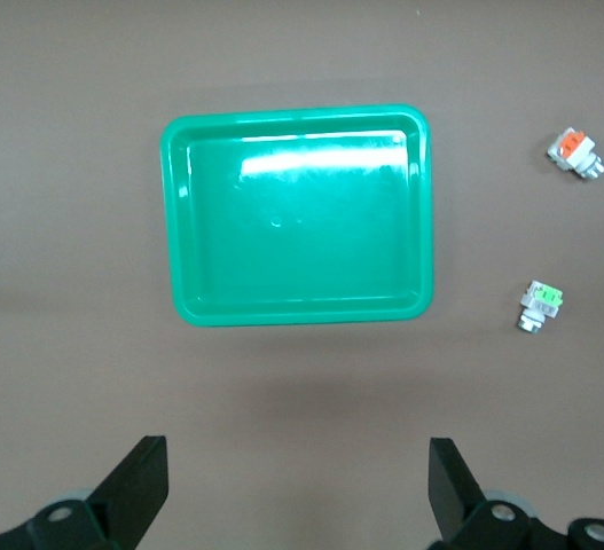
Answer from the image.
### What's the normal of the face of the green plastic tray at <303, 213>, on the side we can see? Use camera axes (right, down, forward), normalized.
x=-0.10, y=0.10, z=-0.99

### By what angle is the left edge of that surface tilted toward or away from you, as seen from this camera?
5 degrees away

